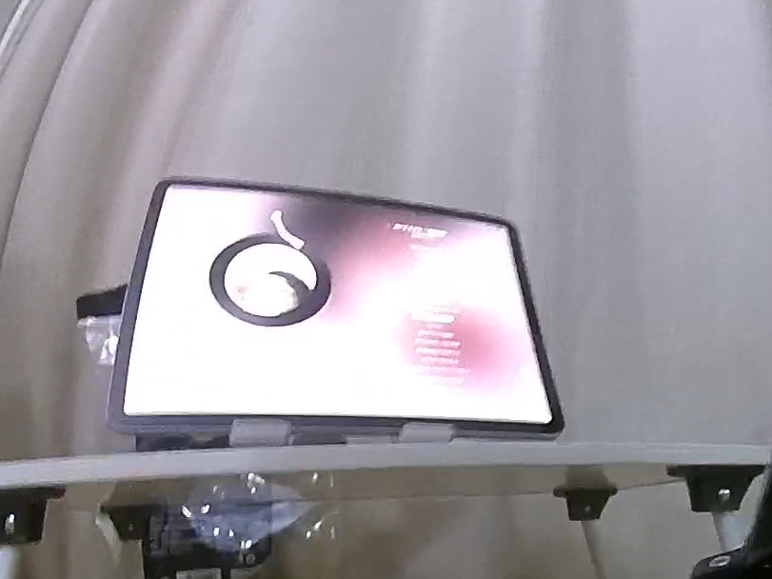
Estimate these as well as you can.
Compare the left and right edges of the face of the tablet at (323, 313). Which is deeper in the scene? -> The right edge
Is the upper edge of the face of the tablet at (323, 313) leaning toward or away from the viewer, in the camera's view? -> Away from the viewer
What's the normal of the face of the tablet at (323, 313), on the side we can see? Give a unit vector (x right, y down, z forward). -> [0.27, -0.68, -0.69]
